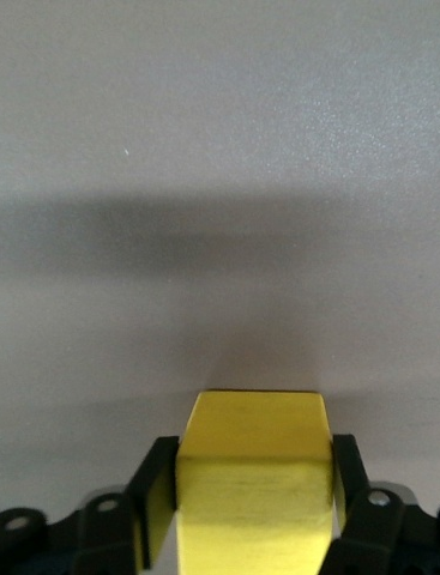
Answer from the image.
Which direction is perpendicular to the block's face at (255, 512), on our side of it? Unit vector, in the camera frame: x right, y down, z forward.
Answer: [-0.12, 0.15, -0.98]
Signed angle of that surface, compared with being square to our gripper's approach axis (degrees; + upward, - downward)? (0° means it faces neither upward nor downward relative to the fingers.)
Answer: -2
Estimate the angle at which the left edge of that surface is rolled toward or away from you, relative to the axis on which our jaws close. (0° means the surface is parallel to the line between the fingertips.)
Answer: 0°.
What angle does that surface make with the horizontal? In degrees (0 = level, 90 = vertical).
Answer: 4°.
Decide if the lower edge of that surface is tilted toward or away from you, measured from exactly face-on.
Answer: Away.
